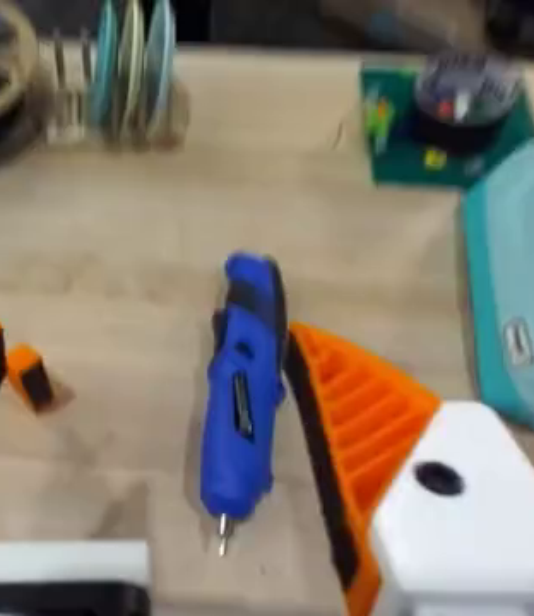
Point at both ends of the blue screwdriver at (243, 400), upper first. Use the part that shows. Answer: (263, 255) and (223, 555)
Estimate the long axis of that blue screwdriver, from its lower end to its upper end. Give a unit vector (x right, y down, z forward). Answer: [0.10, -0.86, 0.51]
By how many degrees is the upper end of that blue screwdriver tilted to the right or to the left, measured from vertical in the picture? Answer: To the right by 8°.
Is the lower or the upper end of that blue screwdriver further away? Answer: The upper end.
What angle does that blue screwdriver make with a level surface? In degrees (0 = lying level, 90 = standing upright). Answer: 1°.
